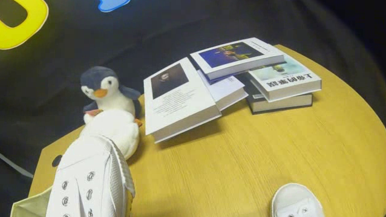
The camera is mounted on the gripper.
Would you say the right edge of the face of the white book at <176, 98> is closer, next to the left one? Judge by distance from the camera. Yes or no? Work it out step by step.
Normal (right, down, forward): x=-0.44, y=-0.66, z=-0.61
Result: Yes.

